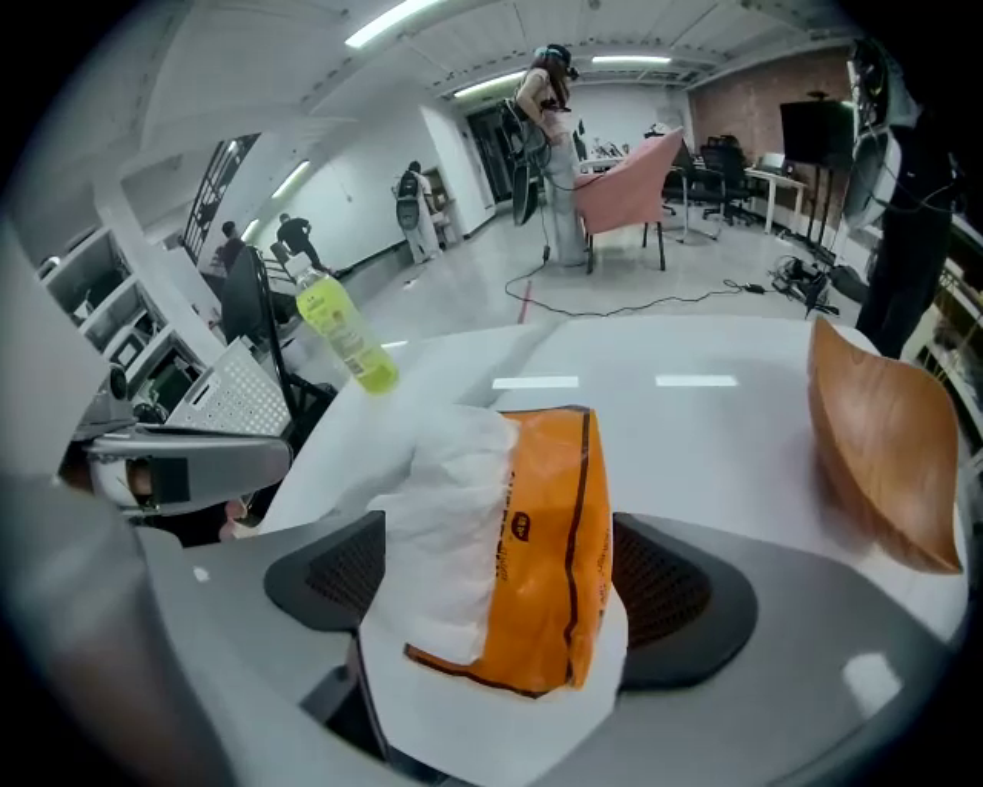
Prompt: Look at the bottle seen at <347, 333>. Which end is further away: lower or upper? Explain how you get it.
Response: Ends: upper <303, 272>; lower <391, 388>
Axis, lower to upper (right, down, forward): x=-0.29, y=-0.65, z=-0.70
Result: the lower end

